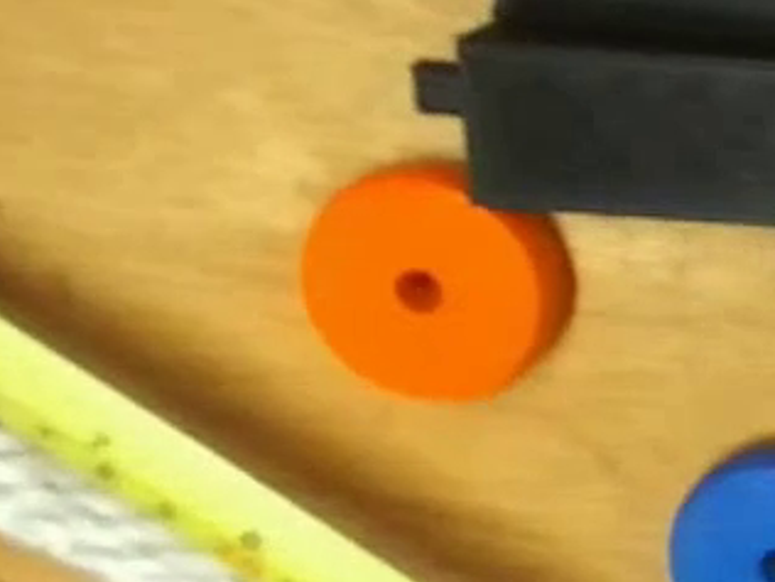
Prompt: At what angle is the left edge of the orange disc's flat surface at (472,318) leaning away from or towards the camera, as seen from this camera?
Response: away by 25°

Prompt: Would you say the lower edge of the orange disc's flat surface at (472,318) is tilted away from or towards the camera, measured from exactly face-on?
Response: away

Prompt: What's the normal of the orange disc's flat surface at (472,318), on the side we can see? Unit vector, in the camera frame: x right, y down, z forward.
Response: x=-0.44, y=0.32, z=-0.84

